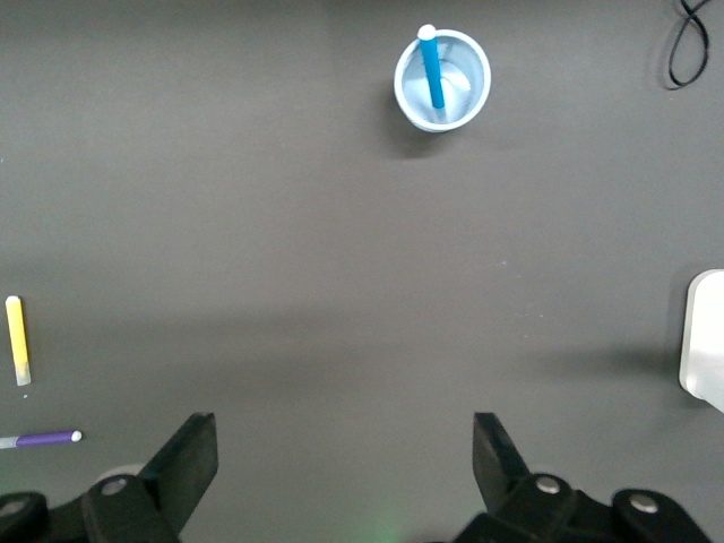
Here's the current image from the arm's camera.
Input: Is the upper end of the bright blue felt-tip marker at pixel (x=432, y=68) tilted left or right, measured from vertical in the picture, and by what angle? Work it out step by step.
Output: Ends: upper (x=426, y=25); lower (x=439, y=108)
Result: left by 9 degrees
